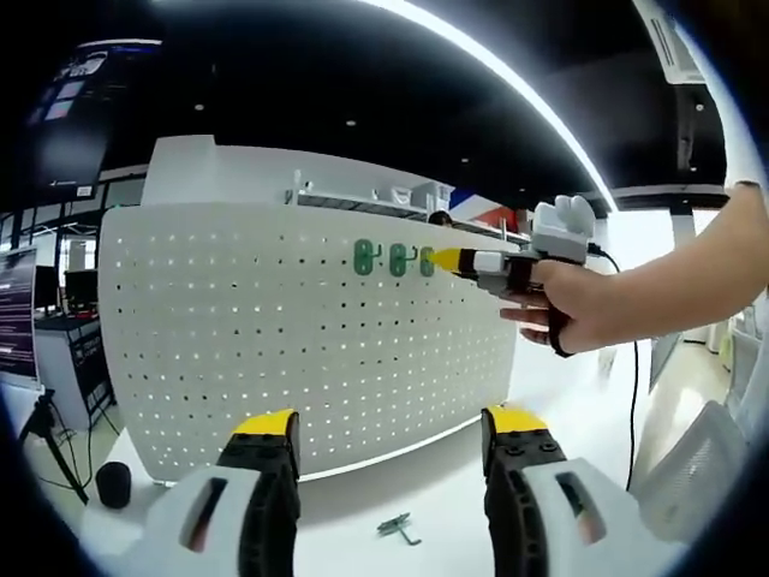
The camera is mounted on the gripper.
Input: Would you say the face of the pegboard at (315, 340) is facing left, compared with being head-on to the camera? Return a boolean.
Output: False
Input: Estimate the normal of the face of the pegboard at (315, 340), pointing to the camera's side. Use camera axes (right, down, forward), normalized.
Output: (0.50, 0.05, -0.87)
